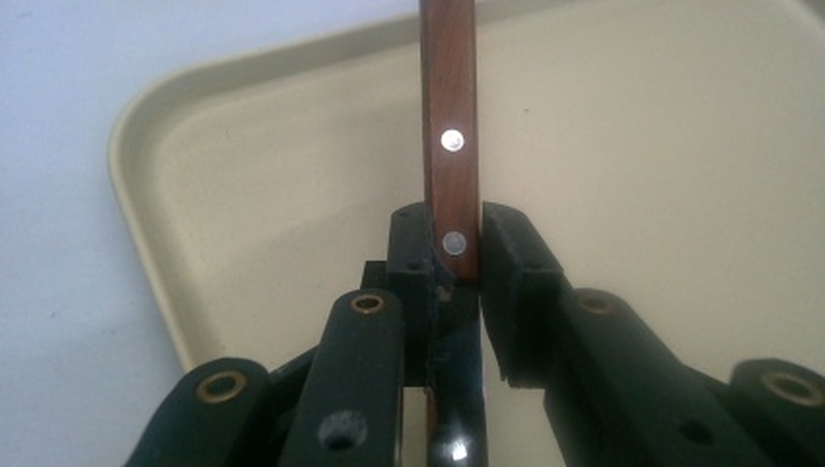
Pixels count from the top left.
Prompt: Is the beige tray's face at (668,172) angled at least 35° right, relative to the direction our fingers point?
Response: nope

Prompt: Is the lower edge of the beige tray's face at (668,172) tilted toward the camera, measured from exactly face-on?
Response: yep

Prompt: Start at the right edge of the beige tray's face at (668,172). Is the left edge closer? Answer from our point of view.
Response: yep

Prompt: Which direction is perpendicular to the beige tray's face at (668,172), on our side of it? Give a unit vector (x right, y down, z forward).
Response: [0.20, -0.38, -0.90]

